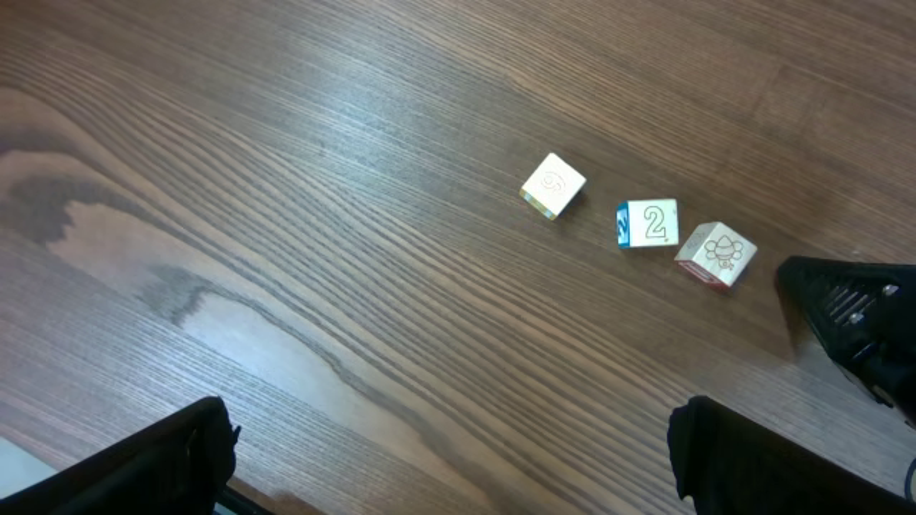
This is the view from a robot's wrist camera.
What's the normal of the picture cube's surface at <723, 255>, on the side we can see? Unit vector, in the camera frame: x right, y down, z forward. (0.01, -0.04, -1.00)
